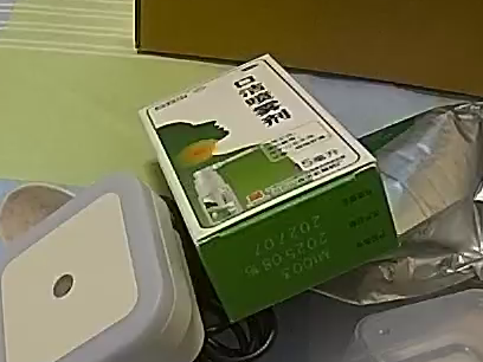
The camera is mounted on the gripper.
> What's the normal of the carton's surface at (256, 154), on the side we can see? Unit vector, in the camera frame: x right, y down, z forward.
x=-0.24, y=-0.80, z=-0.55
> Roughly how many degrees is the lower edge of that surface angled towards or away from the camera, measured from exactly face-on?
towards the camera by 57 deg
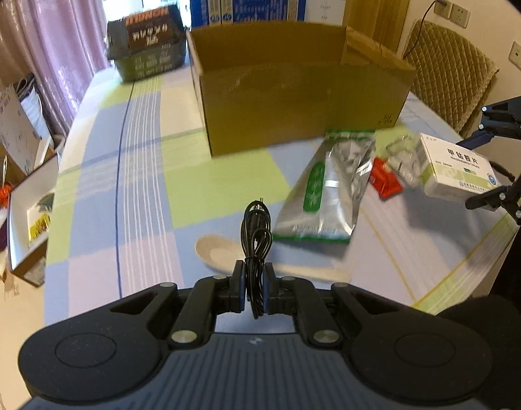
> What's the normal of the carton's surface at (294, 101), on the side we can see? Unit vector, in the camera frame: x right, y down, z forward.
x=0.31, y=0.80, z=-0.51
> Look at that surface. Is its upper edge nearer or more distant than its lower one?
nearer
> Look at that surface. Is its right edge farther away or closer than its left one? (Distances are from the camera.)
farther away
